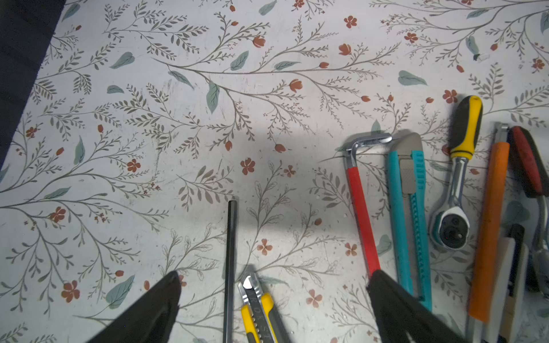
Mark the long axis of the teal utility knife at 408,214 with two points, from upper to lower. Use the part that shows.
402,134 and 415,306
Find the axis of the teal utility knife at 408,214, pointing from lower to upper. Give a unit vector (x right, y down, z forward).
(0.03, -0.99, 0.15)
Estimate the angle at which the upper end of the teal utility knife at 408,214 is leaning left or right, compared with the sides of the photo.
left by 4 deg
